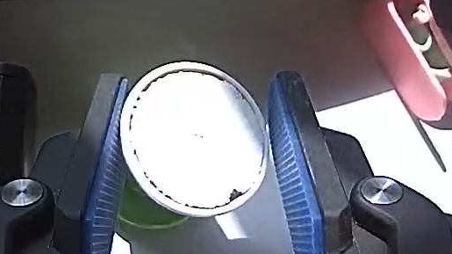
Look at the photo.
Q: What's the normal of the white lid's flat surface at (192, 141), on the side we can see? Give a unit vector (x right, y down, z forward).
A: x=0.35, y=-0.29, z=-0.89
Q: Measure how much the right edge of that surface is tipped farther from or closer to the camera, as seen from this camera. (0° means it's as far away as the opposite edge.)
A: 18° farther from the camera
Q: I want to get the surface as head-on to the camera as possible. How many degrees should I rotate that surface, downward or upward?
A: Turn it 16° downward
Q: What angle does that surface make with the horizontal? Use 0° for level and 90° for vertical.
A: 1°
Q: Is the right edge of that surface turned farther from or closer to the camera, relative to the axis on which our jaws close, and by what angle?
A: 17° farther from the camera
